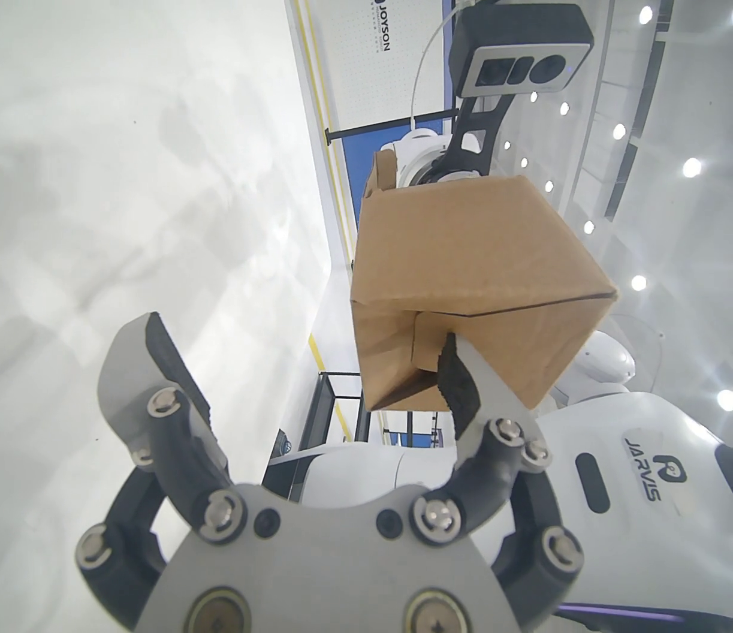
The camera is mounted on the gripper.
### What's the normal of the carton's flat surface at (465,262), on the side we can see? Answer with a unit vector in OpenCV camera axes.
x=-0.07, y=-0.66, z=-0.75

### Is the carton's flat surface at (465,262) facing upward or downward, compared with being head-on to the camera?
Upward.

